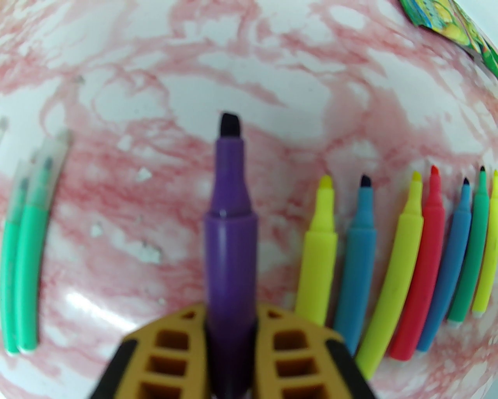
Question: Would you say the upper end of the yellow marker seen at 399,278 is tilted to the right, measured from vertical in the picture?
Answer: Yes.

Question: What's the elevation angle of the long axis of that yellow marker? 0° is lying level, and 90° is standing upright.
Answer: 1 deg.

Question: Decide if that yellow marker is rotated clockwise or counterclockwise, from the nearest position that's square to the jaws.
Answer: Clockwise.

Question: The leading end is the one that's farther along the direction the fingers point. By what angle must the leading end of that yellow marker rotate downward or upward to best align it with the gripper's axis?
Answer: Turn it 53 deg downward.

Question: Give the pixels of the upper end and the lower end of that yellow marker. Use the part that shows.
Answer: 417,172 and 359,377

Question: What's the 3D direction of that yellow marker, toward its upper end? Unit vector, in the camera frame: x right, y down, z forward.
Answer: (0.27, -0.95, 0.13)

